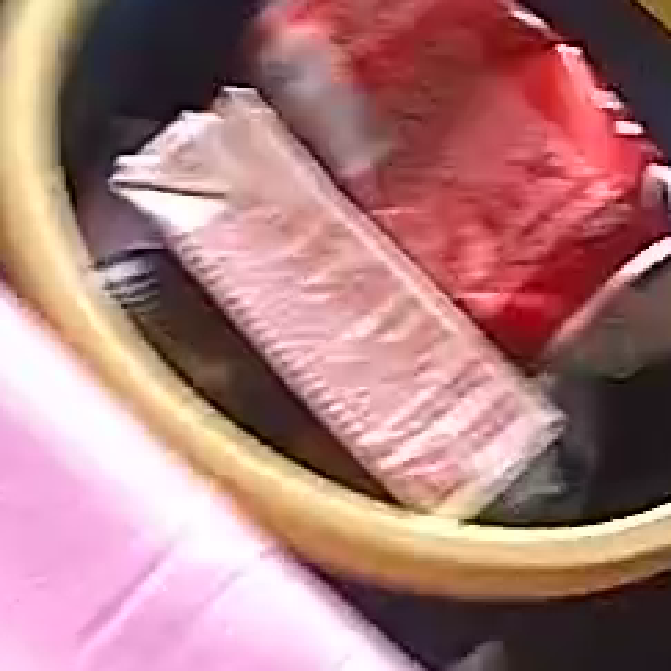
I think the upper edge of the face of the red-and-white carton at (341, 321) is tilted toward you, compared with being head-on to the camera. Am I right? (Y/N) N
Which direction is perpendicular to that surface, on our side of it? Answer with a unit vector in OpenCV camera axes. [-0.08, -0.21, -0.97]
